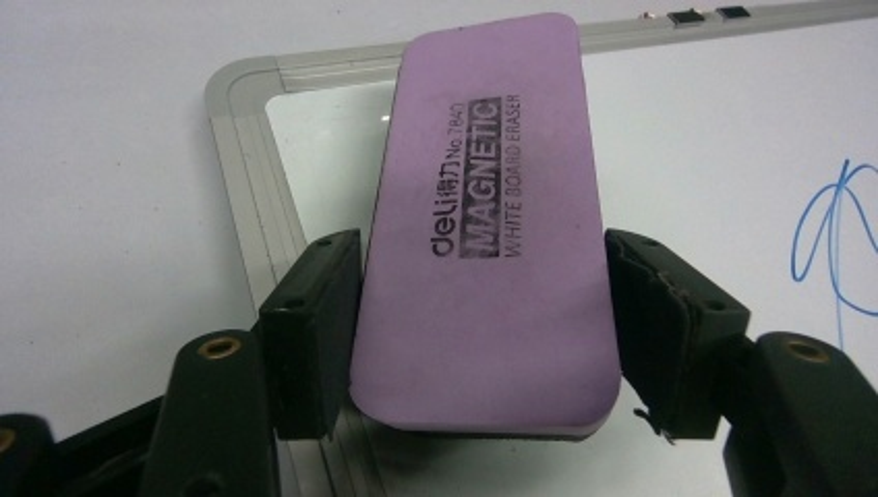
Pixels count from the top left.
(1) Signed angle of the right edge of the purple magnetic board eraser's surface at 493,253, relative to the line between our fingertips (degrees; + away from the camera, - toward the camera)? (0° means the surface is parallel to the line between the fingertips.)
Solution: -5
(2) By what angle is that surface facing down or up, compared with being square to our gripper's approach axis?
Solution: Up by 41°.
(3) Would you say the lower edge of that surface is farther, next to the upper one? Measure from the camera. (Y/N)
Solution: N
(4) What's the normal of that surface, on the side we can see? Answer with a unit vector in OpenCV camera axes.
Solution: x=-0.08, y=-0.41, z=-0.91
